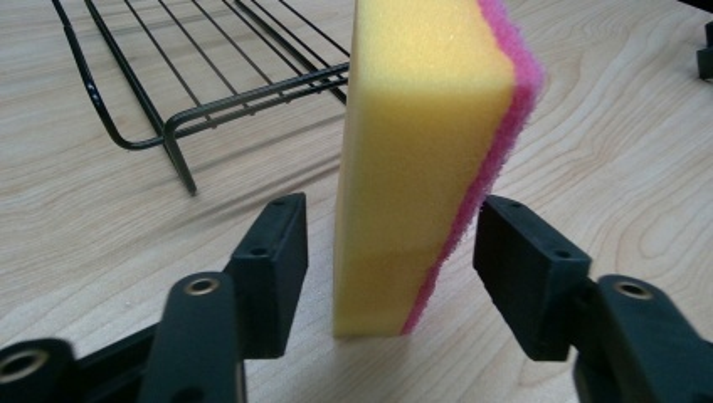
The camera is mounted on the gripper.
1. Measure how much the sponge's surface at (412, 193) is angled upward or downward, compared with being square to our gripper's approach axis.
30 degrees down.
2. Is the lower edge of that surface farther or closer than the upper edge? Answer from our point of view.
Farther.
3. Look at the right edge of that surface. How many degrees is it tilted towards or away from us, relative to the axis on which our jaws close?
3 degrees towards.
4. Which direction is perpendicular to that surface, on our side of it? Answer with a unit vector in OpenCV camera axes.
(-0.05, 0.74, -0.68)
